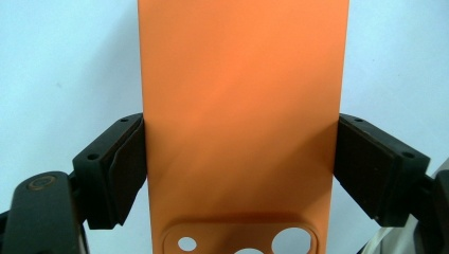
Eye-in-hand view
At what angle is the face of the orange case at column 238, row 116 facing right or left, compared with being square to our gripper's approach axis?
1 deg right
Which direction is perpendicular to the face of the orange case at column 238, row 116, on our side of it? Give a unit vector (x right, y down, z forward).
[0.02, 0.18, -0.98]
